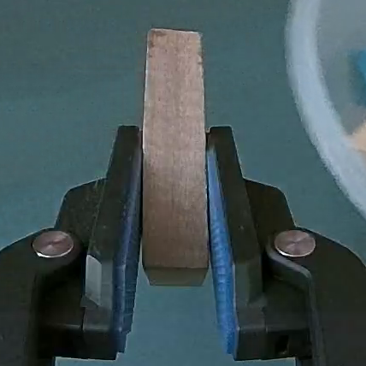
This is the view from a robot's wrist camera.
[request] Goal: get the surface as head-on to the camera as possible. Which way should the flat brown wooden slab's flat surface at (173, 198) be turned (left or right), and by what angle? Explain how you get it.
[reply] Normal (right, down, forward): [0.00, -0.26, -0.97]
Result: turn it 1 degree right
